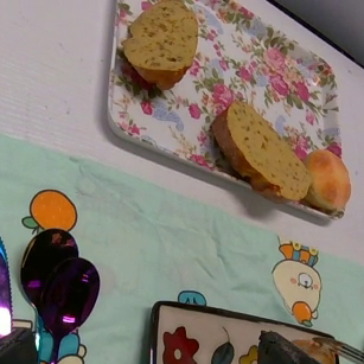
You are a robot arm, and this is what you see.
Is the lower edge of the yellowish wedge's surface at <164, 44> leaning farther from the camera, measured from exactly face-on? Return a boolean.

false

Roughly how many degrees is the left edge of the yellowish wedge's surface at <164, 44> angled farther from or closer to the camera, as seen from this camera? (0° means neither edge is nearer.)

0 degrees

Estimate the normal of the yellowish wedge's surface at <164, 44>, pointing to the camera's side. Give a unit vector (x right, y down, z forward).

(0.03, -0.69, -0.73)

